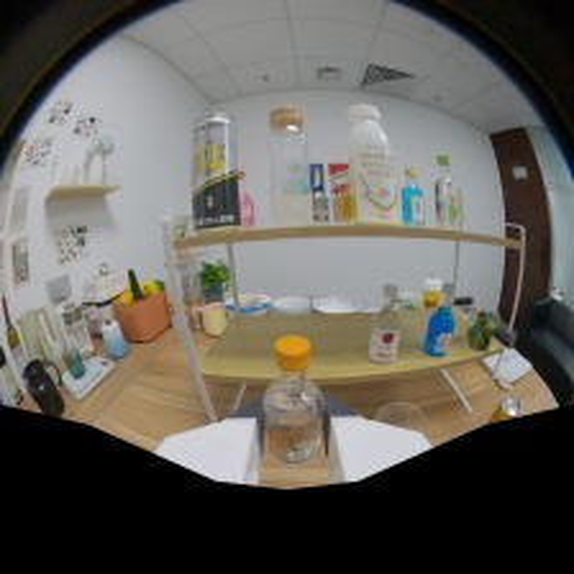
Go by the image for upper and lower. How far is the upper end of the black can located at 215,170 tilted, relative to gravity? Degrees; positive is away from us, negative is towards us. 0
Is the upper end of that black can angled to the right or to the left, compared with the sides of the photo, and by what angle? 0 degrees
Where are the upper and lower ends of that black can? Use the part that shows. 217,114 and 216,228
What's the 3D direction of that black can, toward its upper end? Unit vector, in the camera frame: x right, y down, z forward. (-0.04, -0.96, -0.26)
